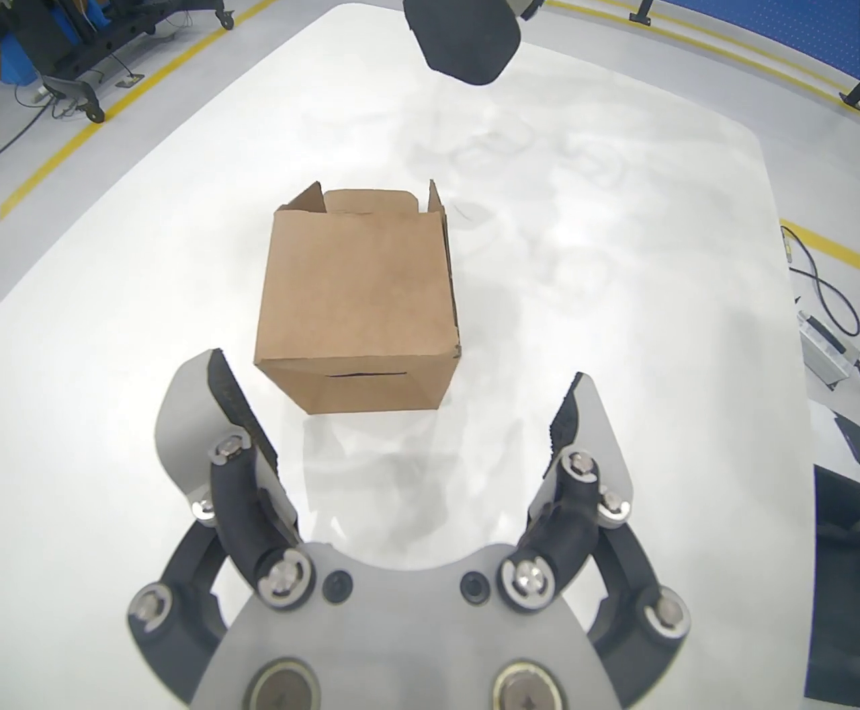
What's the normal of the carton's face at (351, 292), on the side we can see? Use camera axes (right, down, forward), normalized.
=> [0.09, -0.41, -0.91]
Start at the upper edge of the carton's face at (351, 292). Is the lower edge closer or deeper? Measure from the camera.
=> closer
